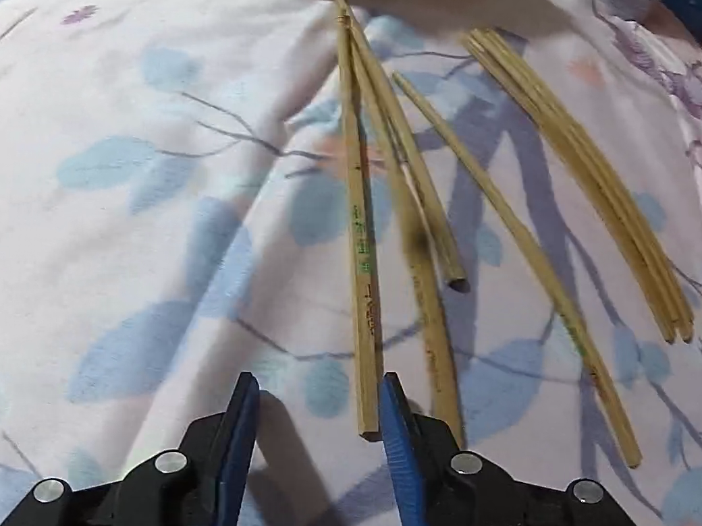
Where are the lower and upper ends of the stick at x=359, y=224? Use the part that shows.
x=371, y=440 and x=339, y=10
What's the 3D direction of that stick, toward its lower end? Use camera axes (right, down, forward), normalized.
x=0.05, y=0.91, z=-0.41
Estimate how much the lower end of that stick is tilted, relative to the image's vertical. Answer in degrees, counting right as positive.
4
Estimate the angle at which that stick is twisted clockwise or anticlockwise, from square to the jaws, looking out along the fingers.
Anticlockwise by 2°.
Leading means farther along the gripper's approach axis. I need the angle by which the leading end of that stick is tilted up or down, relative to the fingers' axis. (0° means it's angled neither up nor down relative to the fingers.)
Up by 53°.
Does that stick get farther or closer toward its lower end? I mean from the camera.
Closer.
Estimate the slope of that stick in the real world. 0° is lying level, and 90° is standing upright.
0°.
